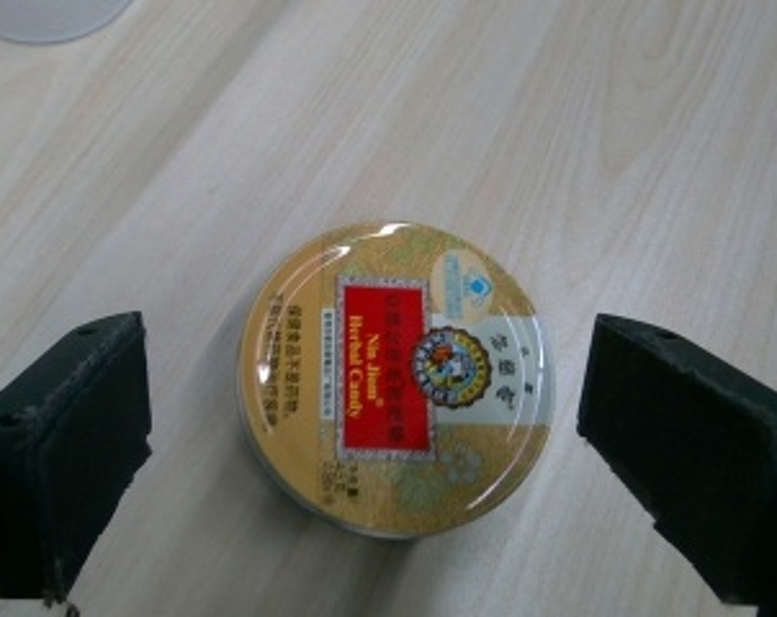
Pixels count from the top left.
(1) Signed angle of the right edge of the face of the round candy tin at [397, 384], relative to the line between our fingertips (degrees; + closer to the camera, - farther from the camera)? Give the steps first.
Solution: Normal (right, down, forward): (0.19, -0.32, -0.93)
Line between the fingertips: (0.99, 0.00, 0.13)
Result: -4
